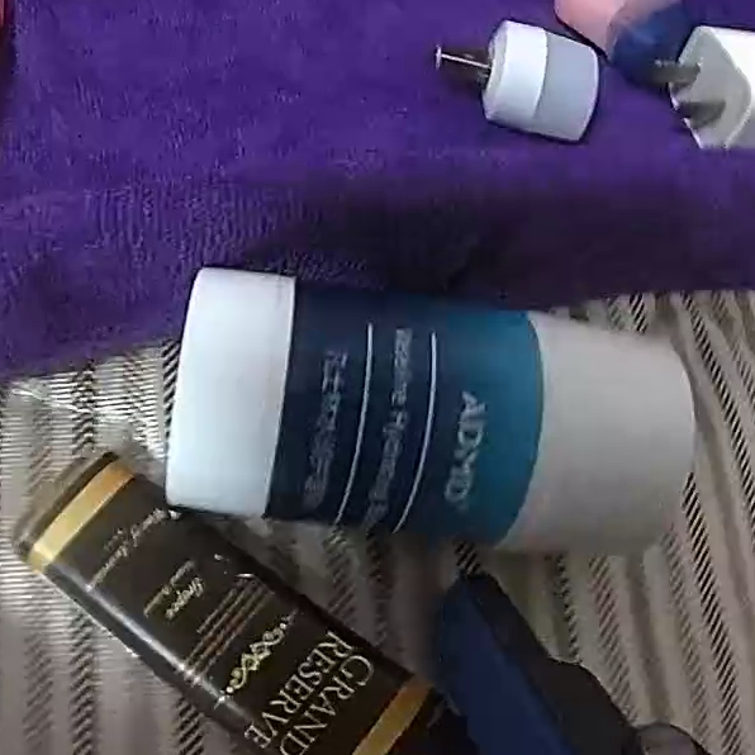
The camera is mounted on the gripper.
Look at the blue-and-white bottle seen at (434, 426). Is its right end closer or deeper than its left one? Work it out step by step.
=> Ends: right (694, 463); left (172, 387)
Axis, left to right (right, down, forward): x=0.98, y=0.14, z=0.16
Result: deeper
